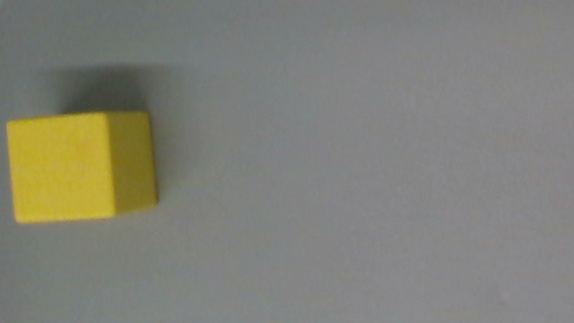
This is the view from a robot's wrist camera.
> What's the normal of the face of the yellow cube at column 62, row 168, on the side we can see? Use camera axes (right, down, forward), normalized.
[-0.23, 0.06, -0.97]
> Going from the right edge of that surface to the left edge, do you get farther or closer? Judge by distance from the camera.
Farther
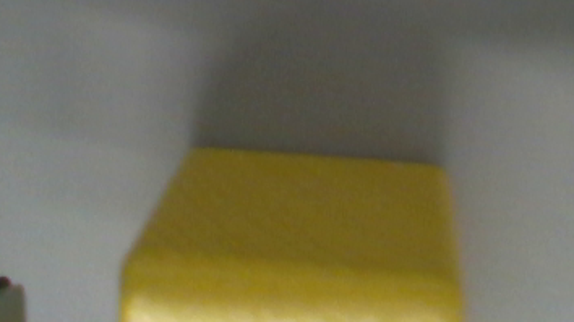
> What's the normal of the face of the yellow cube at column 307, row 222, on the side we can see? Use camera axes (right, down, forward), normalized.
[0.06, -0.94, -0.33]
